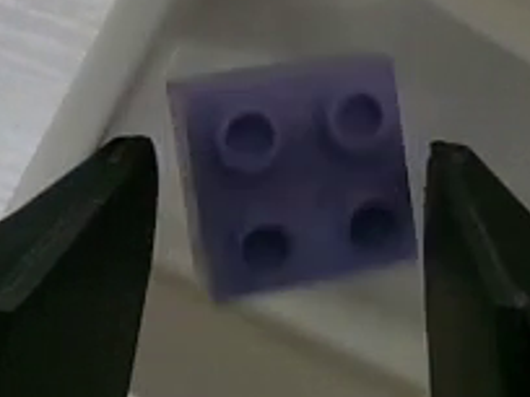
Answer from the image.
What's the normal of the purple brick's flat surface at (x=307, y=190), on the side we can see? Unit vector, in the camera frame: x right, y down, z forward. x=0.00, y=0.10, z=-0.99
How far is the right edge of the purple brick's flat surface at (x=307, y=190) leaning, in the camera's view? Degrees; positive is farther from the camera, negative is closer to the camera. 2
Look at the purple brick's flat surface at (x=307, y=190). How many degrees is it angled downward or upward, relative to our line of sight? down by 5°
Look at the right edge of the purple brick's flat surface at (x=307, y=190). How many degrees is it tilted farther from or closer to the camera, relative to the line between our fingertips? farther by 3°
